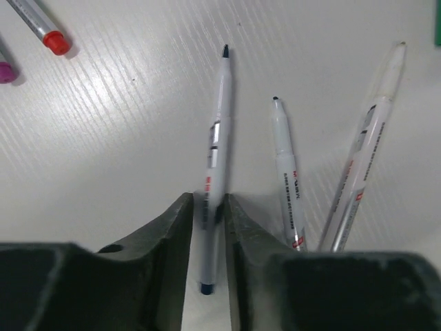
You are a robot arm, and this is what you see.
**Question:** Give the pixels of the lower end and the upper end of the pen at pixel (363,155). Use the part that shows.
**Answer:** (328,253) and (403,42)

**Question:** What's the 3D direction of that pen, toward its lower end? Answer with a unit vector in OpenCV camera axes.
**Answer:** [-0.27, 0.95, 0.14]

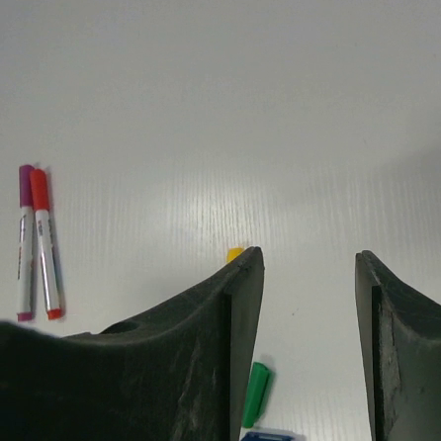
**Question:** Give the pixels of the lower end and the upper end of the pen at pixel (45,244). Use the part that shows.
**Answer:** (53,319) and (37,169)

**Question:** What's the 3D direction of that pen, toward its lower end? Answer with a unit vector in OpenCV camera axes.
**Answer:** [0.23, 0.92, -0.33]

